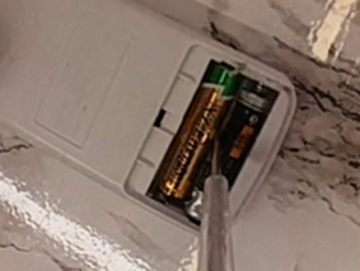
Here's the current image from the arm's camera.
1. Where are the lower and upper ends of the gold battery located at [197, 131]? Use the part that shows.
[165, 197] and [228, 66]
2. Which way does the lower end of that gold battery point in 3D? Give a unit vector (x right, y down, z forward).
[-0.42, 0.88, 0.19]
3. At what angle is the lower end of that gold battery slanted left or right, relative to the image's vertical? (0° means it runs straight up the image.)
26° left
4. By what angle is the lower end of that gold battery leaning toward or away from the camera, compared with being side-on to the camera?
10° away from the camera
